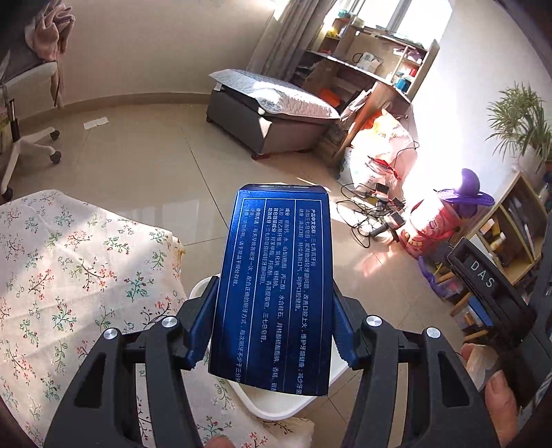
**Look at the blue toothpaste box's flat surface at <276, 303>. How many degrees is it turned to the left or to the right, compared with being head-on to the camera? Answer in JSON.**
{"direction": "left", "degrees": 6}

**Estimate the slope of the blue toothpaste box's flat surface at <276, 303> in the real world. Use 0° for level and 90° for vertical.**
32°.

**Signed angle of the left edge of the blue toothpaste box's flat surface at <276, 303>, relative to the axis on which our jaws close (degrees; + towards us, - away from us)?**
-8

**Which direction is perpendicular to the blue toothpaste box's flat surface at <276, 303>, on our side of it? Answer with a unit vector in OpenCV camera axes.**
[-0.10, -0.41, -0.90]

